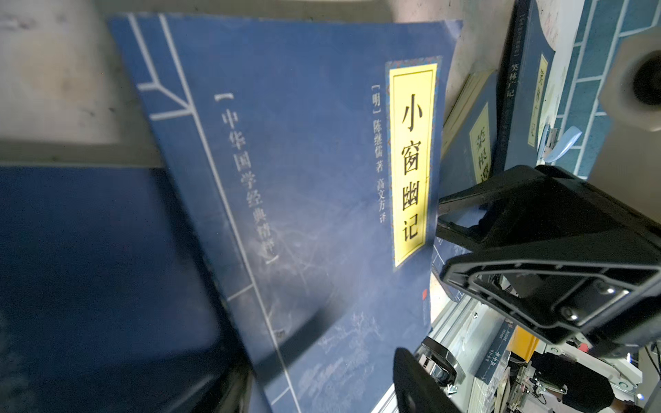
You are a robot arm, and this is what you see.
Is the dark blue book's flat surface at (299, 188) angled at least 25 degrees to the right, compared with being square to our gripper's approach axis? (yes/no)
Yes
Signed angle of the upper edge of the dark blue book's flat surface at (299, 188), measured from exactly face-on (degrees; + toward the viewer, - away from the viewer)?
8
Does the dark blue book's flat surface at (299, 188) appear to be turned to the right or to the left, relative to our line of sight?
Right
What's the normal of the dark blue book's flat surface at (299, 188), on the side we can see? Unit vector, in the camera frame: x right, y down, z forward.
[0.64, 0.17, -0.75]
